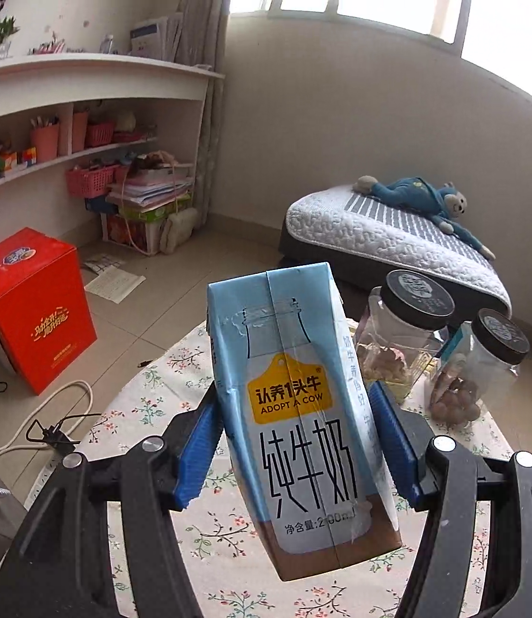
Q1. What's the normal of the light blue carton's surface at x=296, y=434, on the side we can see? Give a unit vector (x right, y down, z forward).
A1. x=-0.06, y=-0.37, z=-0.93

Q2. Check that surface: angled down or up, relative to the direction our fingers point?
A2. Up

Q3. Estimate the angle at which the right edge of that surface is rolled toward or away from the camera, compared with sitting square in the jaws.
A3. 2° away

